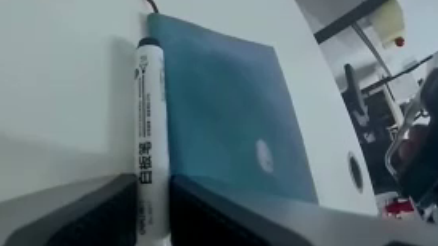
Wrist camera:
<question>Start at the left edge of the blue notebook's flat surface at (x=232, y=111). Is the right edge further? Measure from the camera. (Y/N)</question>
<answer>Y</answer>
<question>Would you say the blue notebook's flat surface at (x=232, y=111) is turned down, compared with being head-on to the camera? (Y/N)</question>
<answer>N</answer>
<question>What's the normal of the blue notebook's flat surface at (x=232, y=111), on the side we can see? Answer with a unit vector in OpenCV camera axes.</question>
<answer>(0.71, -0.28, -0.64)</answer>
